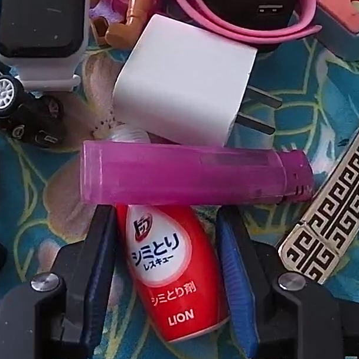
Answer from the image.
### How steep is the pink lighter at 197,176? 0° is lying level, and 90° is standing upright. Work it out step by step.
Ends: right 315,177; left 79,171
Axis, left to right (right, down, forward): [0.94, 0.03, 0.34]
Up: [0.05, -0.29, -0.96]
Result: 17°

